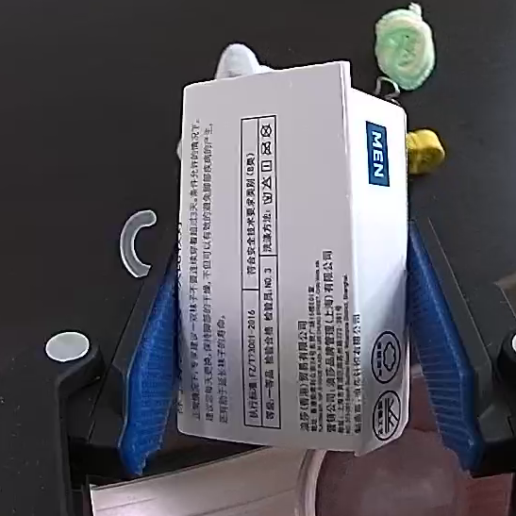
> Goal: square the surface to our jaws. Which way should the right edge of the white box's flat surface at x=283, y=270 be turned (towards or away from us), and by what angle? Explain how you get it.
Normal (right, down, forward): (-0.42, 0.01, -0.91)
Line between the fingertips: (1.00, 0.01, -0.06)
Result: Turn it away from us by 21°
